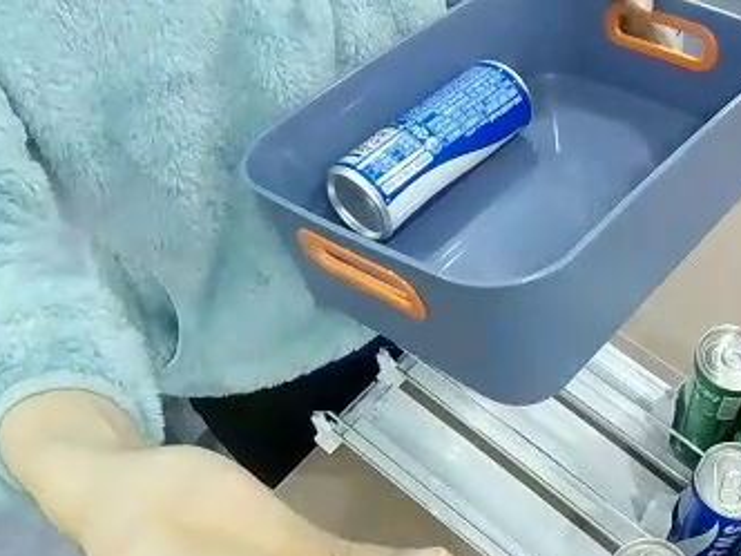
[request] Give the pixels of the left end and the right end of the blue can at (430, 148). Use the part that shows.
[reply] (341, 219) and (522, 80)
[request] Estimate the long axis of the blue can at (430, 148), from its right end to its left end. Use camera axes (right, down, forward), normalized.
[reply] (-0.70, 0.62, -0.36)
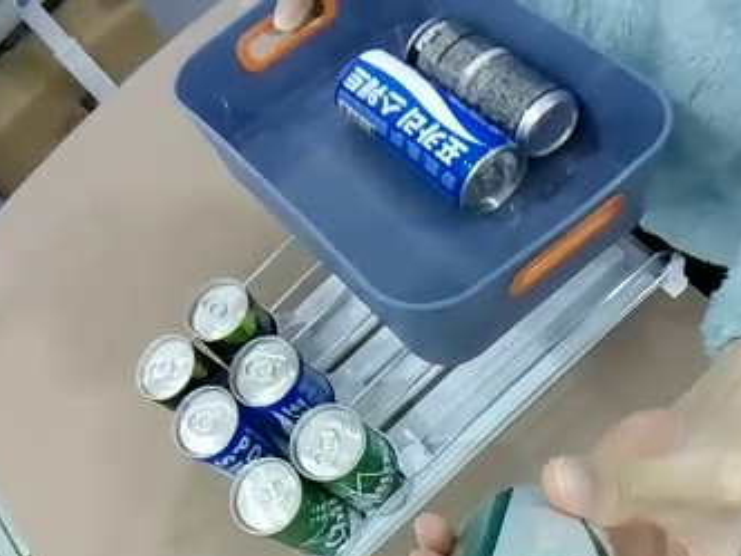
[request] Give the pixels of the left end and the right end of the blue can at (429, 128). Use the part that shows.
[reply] (346, 66) and (510, 194)
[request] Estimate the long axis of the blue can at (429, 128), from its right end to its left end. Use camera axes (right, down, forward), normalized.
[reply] (-0.63, -0.61, 0.49)
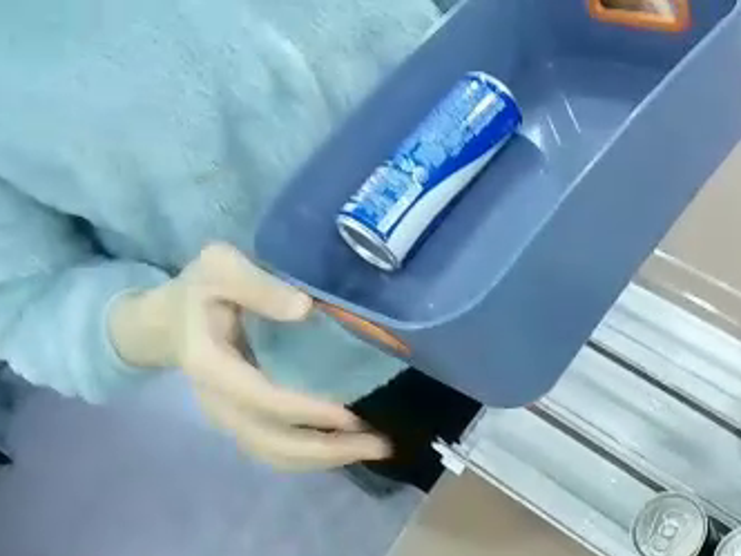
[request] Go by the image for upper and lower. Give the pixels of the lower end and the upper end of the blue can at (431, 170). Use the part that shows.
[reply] (360, 256) and (506, 87)
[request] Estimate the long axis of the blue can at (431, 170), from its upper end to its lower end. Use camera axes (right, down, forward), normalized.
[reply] (-0.60, 0.78, -0.18)
